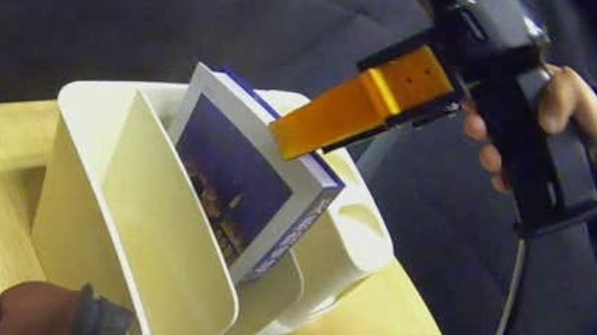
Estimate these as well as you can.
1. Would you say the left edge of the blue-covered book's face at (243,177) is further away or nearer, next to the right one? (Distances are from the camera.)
Further away.
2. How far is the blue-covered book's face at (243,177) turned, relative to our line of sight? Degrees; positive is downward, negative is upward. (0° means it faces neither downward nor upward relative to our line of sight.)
4
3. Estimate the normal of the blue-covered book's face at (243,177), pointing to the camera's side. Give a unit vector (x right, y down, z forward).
(-0.59, 0.02, -0.81)
